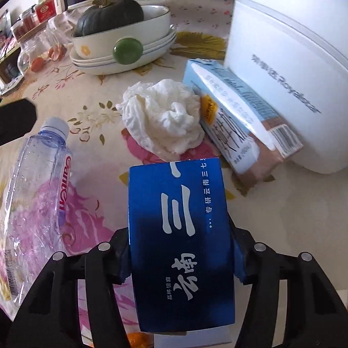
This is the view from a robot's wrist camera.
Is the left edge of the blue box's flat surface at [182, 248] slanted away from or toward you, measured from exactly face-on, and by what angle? away by 2°
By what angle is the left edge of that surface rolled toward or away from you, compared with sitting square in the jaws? away by 1°
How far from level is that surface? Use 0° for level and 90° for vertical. 4°
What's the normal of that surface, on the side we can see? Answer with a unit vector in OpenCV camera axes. [-0.08, -0.33, -0.94]
